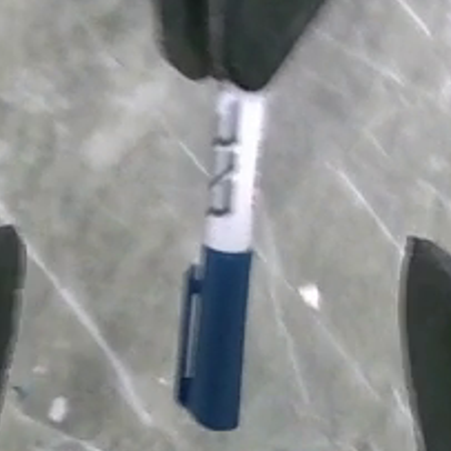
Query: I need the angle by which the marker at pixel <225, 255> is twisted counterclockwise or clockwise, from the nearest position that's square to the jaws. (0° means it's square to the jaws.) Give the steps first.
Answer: Ends: upper <242, 89>; lower <207, 429>
Axis, lower to upper (right, down, forward): x=0.10, y=-0.94, z=-0.34
Fingers: x=0.03, y=-0.82, z=0.57
Result: 7 deg clockwise
